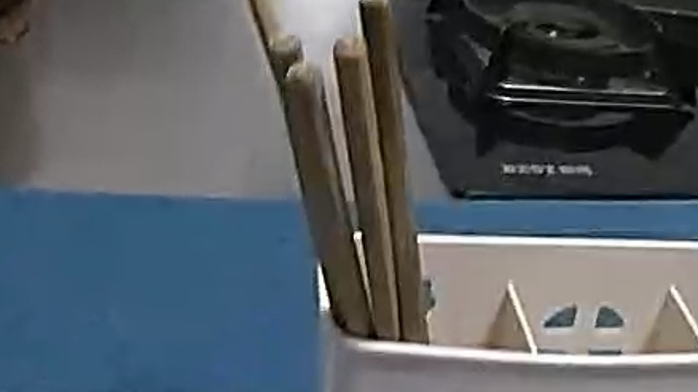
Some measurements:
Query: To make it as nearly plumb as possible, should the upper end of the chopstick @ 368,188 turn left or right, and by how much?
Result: turn it right by 11 degrees
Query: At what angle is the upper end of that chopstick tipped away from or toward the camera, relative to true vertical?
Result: toward by 11 degrees
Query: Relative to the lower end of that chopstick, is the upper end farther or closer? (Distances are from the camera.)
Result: closer
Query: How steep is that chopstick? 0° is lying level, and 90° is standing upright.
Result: 74 degrees
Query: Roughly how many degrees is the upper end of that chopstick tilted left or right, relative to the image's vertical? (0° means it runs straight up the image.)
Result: left by 7 degrees
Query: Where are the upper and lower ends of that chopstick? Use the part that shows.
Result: 349,37 and 388,339
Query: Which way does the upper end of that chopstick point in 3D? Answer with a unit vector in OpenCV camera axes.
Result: x=-0.11, y=-0.74, z=-0.67
